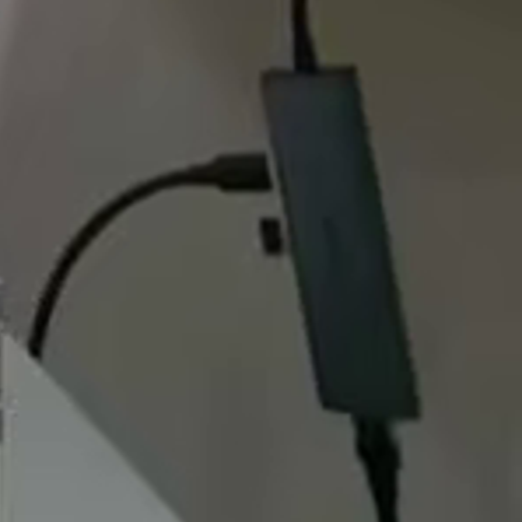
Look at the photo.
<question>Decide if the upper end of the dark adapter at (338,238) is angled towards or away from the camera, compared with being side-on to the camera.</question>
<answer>towards the camera</answer>
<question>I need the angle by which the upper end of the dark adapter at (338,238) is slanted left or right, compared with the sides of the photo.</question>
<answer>left by 11°</answer>
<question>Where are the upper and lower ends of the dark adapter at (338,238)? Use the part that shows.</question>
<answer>(305,69) and (375,420)</answer>
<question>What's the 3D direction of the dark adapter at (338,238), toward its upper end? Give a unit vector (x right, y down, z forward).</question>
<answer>(-0.09, -0.98, -0.18)</answer>
